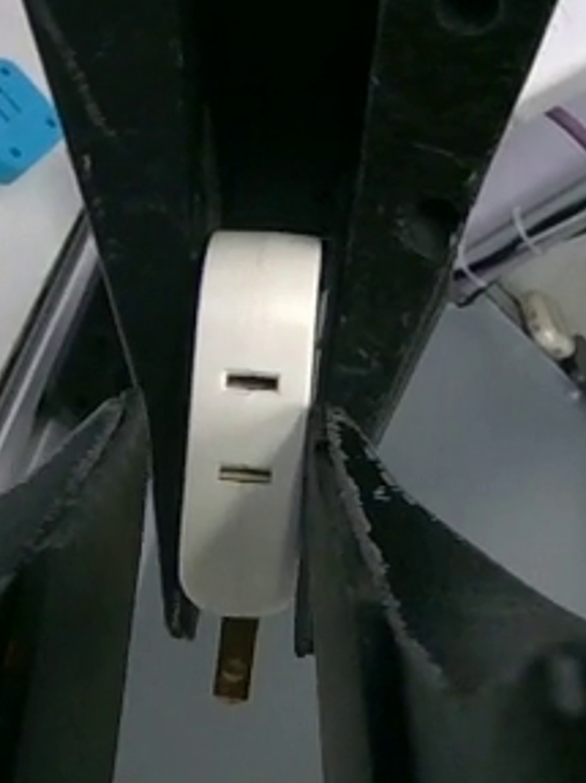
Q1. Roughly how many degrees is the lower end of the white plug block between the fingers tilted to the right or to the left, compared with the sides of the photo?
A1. to the left by 4 deg

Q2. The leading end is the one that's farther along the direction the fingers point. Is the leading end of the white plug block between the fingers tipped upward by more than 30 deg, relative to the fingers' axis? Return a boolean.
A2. true

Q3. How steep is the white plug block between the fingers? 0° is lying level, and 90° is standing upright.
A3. 34 deg

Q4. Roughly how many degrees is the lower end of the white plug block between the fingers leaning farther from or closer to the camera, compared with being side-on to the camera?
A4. farther from the camera by 12 deg

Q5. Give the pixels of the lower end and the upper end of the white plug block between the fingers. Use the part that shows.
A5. [233, 616] and [263, 232]

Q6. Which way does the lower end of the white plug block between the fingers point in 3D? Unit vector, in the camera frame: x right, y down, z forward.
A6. [-0.08, 0.98, 0.18]

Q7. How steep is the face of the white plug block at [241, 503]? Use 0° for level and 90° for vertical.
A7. 65 deg

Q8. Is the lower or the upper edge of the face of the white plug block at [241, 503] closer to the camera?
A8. the upper edge

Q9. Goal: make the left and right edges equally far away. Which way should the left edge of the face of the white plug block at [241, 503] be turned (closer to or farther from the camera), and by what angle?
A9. turn it closer to the camera by 5 deg

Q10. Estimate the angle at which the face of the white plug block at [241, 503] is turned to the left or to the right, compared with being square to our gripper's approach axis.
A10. to the left by 3 deg

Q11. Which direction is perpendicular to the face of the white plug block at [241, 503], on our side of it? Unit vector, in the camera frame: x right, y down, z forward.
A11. [-0.03, 0.24, -0.97]

